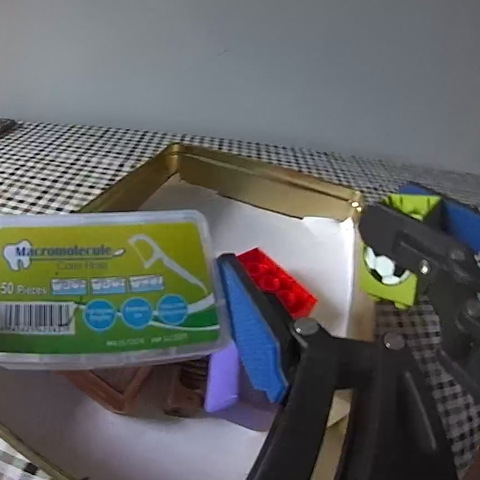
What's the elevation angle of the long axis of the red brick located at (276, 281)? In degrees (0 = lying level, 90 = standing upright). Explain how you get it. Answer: Ends: right (311, 312); left (241, 249)
Axis, left to right (right, down, forward): [0.65, 0.54, -0.53]
Up: [0.19, -0.79, -0.59]
Result: 1°
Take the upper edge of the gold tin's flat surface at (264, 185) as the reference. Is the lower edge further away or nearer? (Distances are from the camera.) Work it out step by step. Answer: Normal (right, down, forward): [-0.27, 0.53, -0.80]
Result: further away
